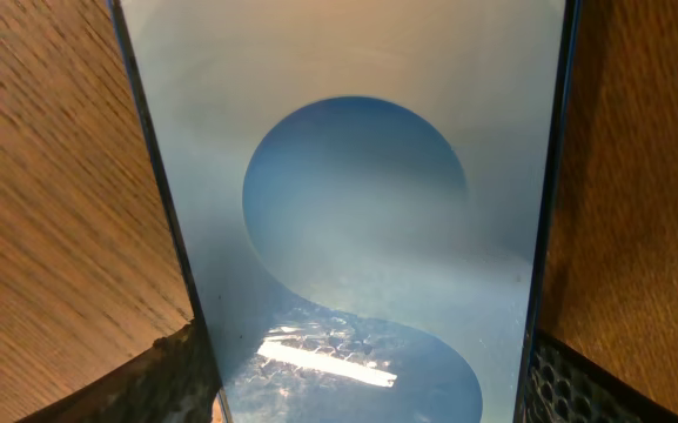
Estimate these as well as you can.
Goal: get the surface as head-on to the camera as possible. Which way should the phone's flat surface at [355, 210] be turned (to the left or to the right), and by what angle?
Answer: turn it 5° right
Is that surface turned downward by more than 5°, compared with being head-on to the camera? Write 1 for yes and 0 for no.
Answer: 1
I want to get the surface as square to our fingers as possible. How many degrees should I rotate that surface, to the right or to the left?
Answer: turn it 1° right
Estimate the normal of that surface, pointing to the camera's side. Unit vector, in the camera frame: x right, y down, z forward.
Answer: [-0.11, 0.35, -0.93]
